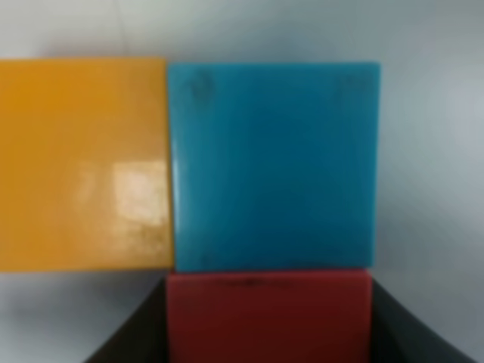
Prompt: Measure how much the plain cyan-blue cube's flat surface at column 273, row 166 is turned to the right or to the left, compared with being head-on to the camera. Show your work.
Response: Normal (right, down, forward): (0.05, 0.09, -1.00)
Result: 7 degrees right

